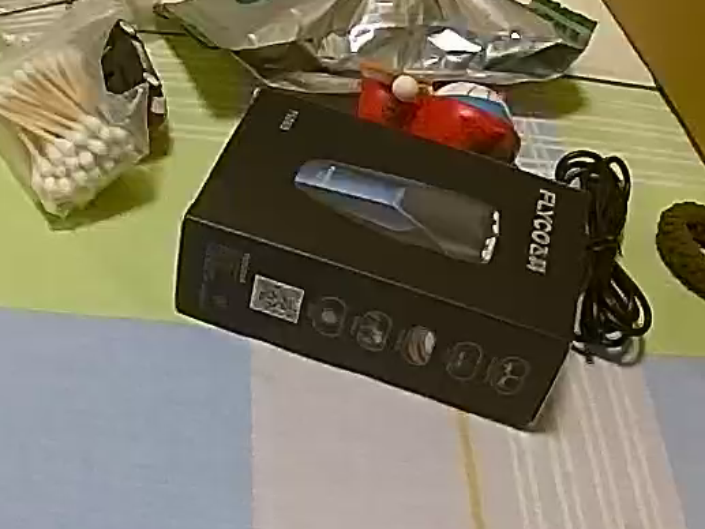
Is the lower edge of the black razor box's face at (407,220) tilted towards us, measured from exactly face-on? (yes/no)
Yes.
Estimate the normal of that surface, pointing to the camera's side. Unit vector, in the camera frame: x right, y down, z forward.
(0.20, -0.68, -0.71)
